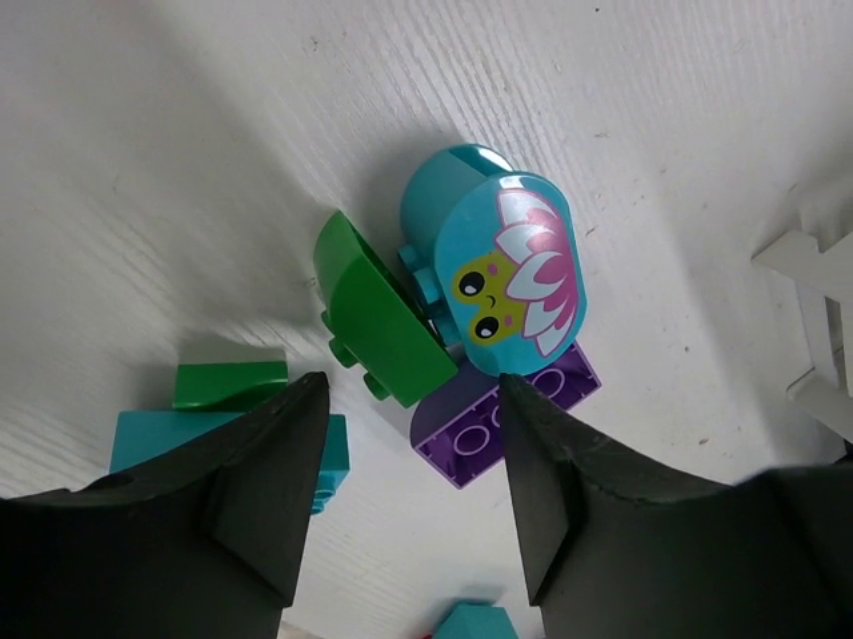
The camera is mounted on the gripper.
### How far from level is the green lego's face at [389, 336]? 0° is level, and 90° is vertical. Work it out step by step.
Normal (right, down, forward): (0.18, 0.42, -0.89)
Up: (0.31, 0.49, -0.82)
Result: 9°

